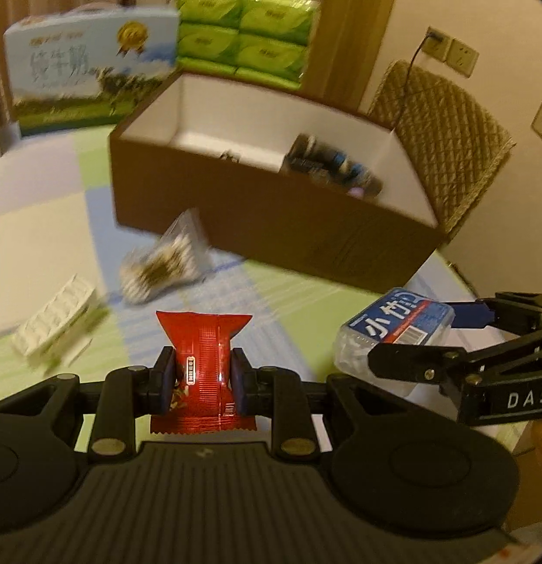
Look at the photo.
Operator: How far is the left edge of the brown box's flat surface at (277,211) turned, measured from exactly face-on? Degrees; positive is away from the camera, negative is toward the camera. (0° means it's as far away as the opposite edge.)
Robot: 6
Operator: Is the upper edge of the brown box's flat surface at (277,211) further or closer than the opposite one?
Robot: Closer
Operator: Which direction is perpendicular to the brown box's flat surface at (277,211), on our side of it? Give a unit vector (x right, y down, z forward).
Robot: x=-0.11, y=0.78, z=-0.62
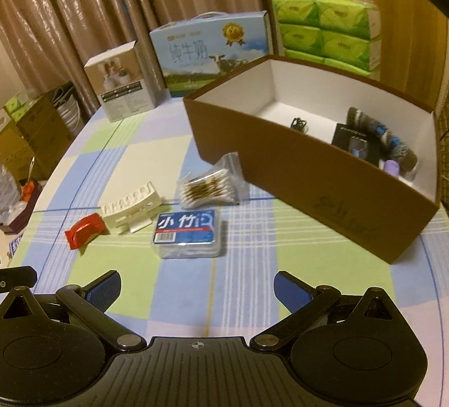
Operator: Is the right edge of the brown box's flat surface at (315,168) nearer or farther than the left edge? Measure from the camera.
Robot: Nearer
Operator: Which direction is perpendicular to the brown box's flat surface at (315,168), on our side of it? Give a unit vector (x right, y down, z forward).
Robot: x=-0.65, y=0.65, z=-0.39
